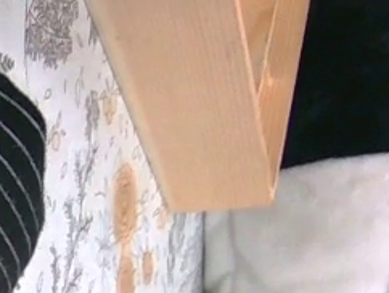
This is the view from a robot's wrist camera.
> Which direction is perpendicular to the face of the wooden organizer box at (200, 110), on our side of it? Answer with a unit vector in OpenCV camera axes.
[-0.08, 0.80, -0.60]
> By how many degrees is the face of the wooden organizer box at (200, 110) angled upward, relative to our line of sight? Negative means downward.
-51
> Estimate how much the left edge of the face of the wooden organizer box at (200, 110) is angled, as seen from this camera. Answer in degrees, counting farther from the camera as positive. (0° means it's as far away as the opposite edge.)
6
